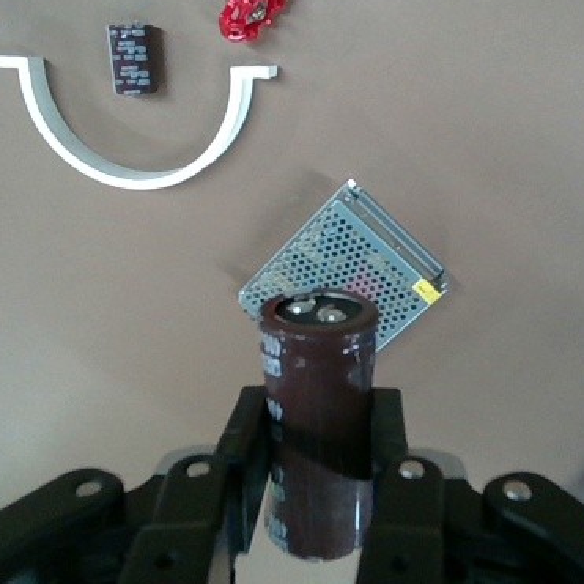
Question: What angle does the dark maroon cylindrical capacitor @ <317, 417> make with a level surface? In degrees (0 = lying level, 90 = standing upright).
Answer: 6°

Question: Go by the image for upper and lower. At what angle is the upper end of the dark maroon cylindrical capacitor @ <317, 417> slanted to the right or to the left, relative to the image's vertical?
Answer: 2° left

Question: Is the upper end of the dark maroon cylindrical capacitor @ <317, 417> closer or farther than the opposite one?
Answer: closer

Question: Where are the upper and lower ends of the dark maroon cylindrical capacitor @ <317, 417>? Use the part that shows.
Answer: <314, 290> and <321, 560>

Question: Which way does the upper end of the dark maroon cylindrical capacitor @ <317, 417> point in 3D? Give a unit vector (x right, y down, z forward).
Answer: [-0.04, -0.95, -0.32]

